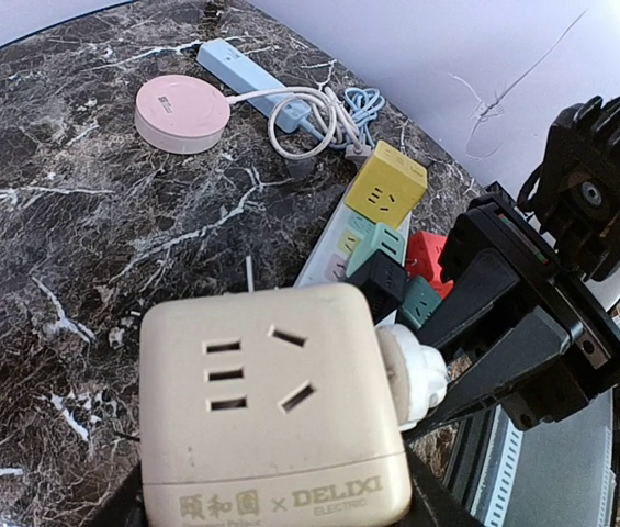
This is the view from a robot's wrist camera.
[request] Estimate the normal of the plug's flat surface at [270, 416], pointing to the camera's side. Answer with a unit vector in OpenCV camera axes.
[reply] (0.08, -0.56, -0.83)
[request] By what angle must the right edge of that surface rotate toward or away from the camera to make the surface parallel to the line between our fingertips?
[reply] Turn it toward the camera by 2°
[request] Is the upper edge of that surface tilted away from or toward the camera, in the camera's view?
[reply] Away from the camera
